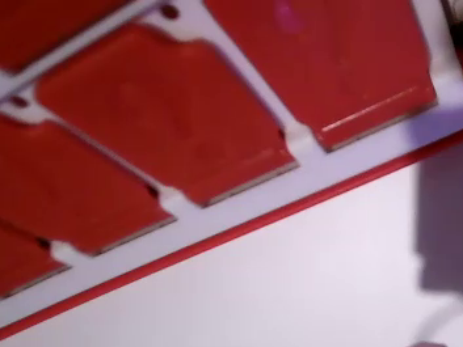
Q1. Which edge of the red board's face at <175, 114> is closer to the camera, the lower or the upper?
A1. Upper

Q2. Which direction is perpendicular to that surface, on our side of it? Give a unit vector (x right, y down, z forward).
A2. [0.04, 0.73, -0.69]

